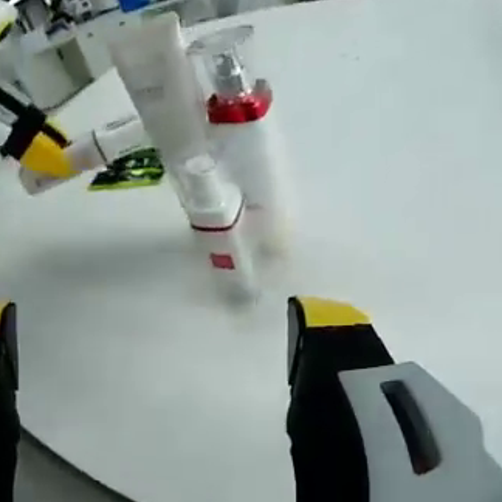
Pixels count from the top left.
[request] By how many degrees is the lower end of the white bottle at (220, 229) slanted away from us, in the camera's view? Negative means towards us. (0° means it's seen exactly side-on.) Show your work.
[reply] Ends: lower (245, 301); upper (193, 157)
Axis, upper to lower (right, down, forward): x=0.21, y=0.69, z=0.69
Result: 41
